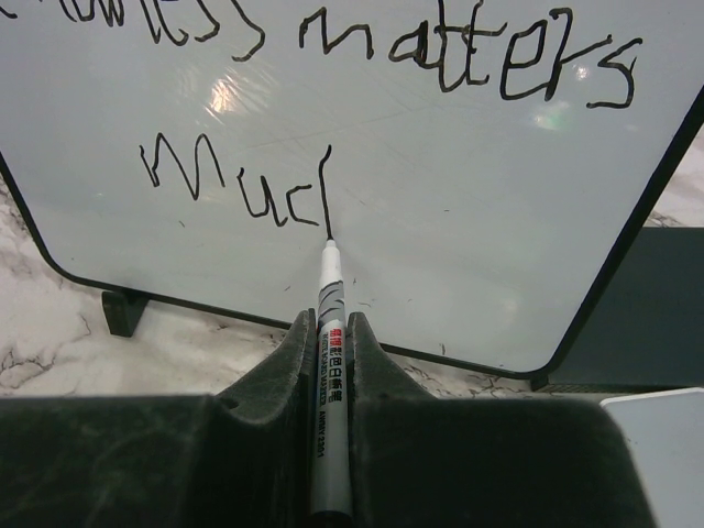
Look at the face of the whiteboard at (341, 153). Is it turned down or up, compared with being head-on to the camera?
Down.
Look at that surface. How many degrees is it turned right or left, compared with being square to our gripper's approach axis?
Left by 13 degrees.
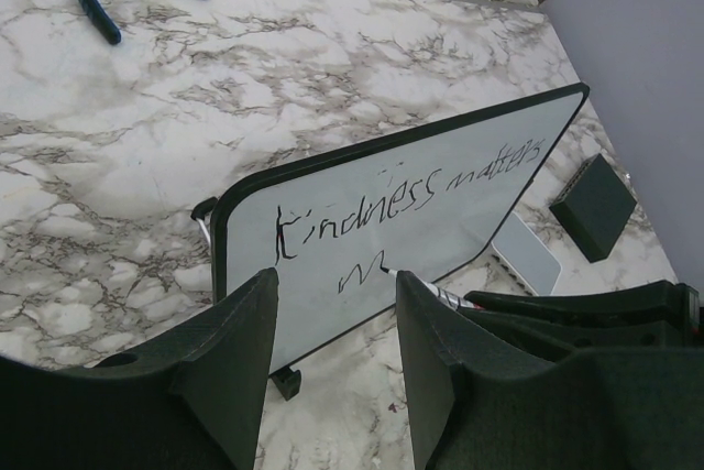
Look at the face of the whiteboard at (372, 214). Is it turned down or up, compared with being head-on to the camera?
Down.
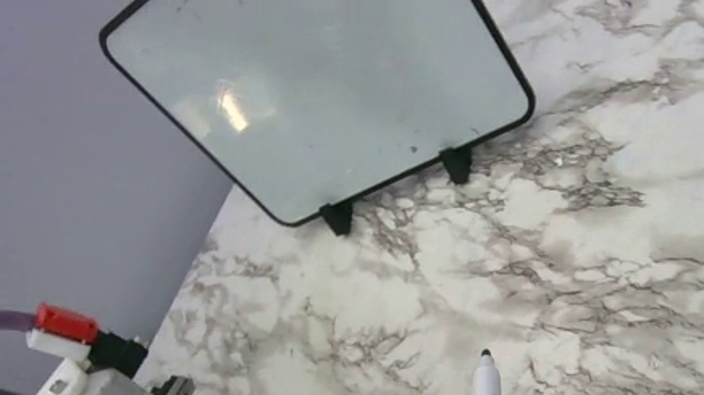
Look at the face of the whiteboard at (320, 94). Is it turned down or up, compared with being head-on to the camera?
Down.
